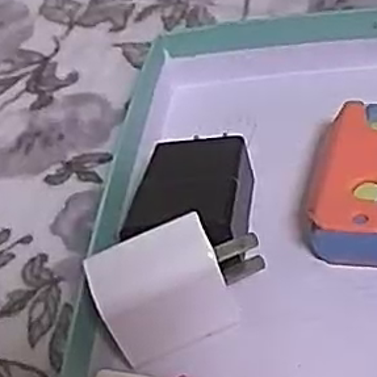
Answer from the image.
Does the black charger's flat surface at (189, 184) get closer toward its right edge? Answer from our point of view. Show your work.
Normal (right, down, forward): (-0.24, -0.75, -0.62)
Result: Yes
